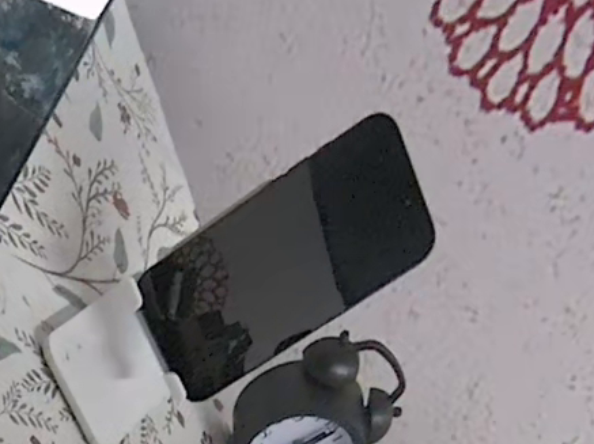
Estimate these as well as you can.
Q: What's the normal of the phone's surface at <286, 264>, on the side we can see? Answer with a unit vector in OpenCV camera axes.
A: [0.13, -0.02, -0.99]
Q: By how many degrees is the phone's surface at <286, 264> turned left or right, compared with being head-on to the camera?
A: 7° right.
